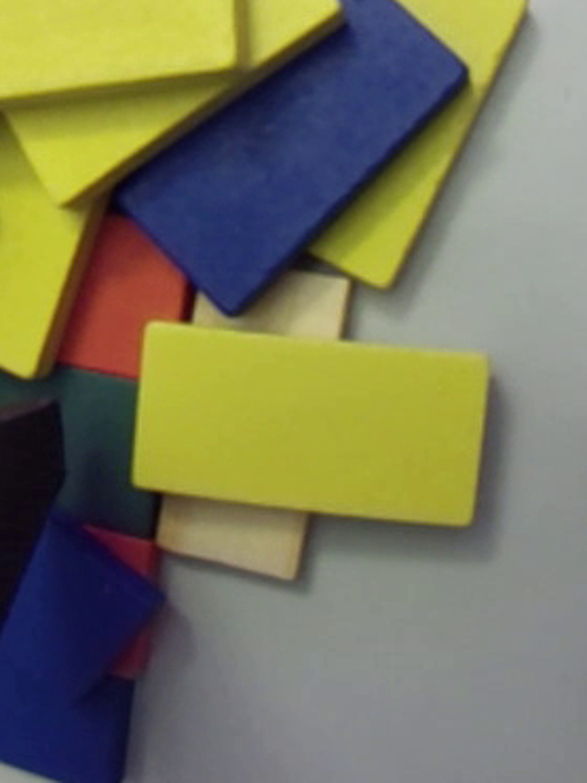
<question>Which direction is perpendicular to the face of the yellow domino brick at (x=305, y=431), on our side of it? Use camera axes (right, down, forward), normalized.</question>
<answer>x=-0.11, y=0.10, z=-0.99</answer>
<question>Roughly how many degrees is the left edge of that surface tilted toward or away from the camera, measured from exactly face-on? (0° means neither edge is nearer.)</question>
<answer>Away from the camera by 6 degrees</answer>
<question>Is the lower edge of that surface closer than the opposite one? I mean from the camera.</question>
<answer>No</answer>
